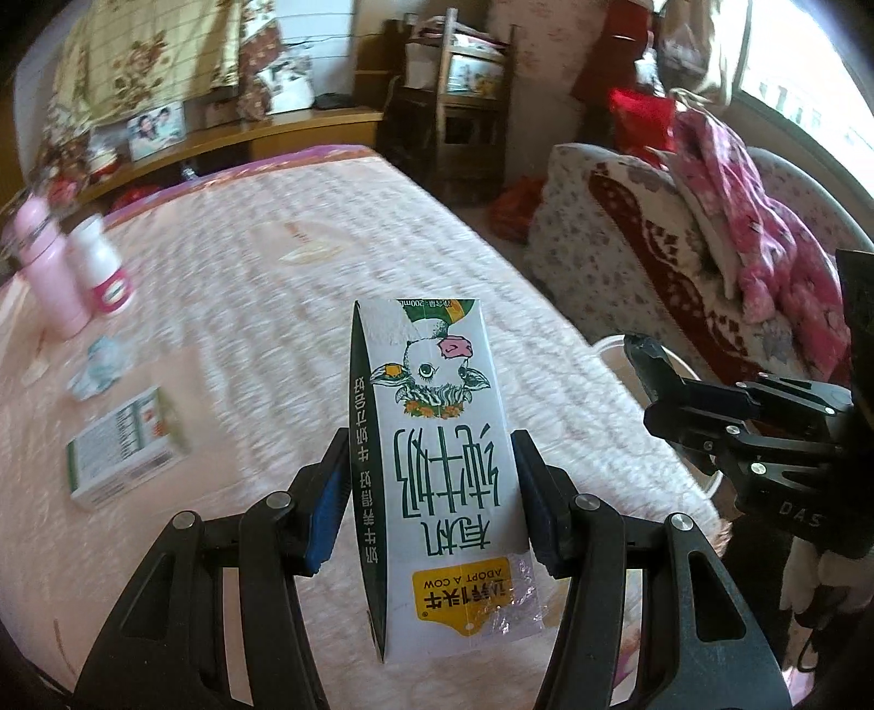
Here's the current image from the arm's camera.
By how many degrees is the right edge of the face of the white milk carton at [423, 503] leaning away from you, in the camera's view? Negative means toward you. 8
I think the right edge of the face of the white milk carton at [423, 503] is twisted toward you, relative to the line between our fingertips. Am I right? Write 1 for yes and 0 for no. 0
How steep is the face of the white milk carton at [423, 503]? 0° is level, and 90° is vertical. 12 deg
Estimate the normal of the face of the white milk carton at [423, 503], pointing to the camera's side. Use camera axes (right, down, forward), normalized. [0.17, -0.47, -0.86]
